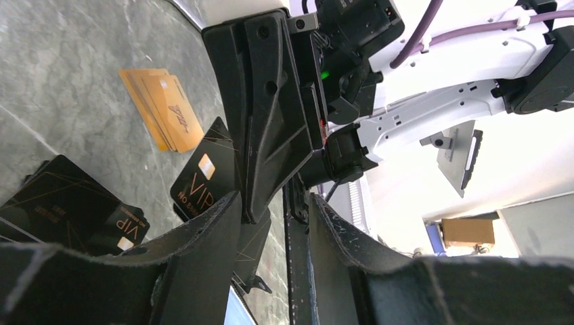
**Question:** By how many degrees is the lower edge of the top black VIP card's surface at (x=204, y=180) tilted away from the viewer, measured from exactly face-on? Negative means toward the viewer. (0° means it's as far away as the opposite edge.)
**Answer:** -2

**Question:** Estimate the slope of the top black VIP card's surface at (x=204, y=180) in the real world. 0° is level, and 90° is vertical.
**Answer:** 17 degrees

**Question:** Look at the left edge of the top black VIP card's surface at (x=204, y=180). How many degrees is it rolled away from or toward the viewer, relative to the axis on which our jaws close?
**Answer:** 70 degrees toward the viewer

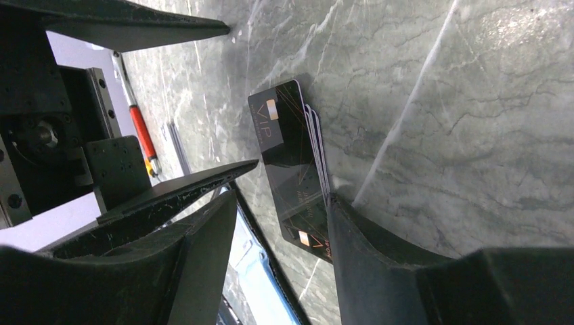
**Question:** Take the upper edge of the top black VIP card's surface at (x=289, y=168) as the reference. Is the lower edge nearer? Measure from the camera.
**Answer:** no

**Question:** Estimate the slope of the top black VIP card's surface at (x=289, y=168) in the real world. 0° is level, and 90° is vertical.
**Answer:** 0 degrees

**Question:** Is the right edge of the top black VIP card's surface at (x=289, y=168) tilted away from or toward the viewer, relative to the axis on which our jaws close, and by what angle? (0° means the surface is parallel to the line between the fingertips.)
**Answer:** 52 degrees toward the viewer

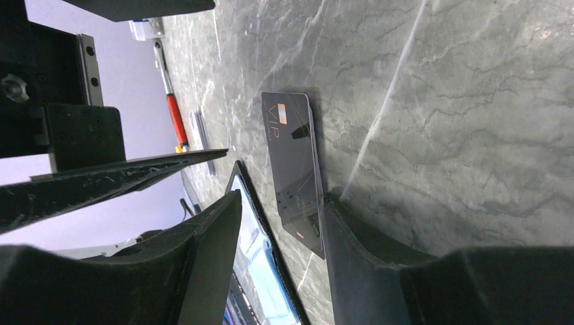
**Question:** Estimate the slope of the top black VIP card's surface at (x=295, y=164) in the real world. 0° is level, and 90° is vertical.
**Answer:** 1 degree

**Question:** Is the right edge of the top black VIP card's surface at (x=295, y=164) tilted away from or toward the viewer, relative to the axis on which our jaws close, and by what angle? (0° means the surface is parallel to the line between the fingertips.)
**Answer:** 59 degrees toward the viewer

